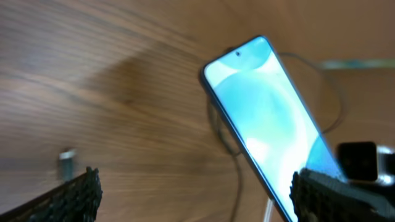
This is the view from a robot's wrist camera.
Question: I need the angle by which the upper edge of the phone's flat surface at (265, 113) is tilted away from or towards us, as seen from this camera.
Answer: 7 degrees away

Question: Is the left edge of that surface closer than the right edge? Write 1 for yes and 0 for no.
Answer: 1

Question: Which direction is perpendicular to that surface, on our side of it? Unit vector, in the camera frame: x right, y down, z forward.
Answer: (0.38, -0.11, -0.92)

